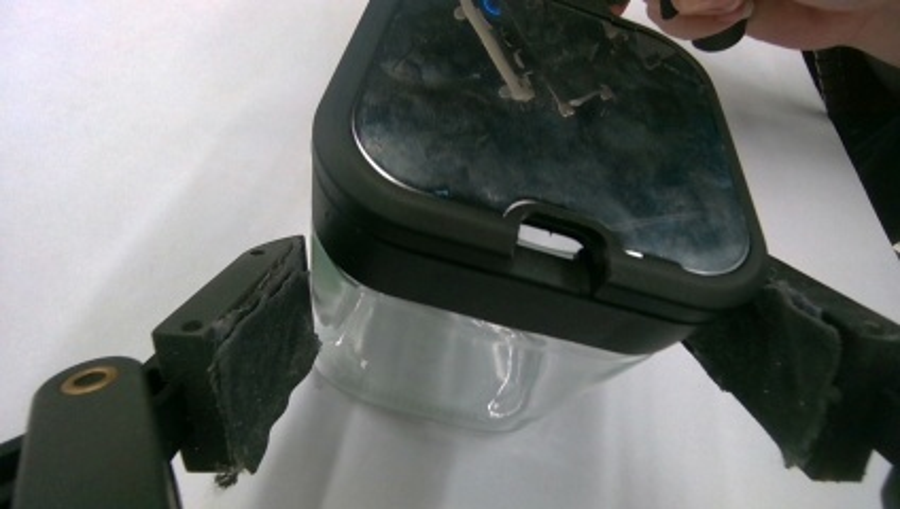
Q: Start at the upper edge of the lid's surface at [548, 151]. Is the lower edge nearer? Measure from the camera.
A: Yes.
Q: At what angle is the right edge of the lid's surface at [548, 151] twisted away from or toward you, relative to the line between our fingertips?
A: Away by 13 degrees.
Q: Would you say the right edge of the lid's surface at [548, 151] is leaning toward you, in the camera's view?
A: No.
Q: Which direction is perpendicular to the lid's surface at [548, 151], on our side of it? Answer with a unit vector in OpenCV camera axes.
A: (0.22, -0.53, -0.82)
